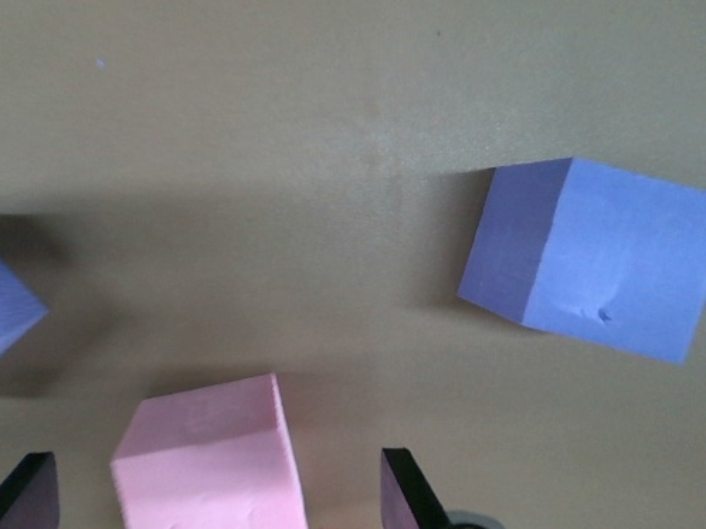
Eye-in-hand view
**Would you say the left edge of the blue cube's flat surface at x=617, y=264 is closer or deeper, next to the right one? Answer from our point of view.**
closer

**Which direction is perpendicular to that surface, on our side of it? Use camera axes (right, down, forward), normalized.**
(0.16, 0.12, -0.98)

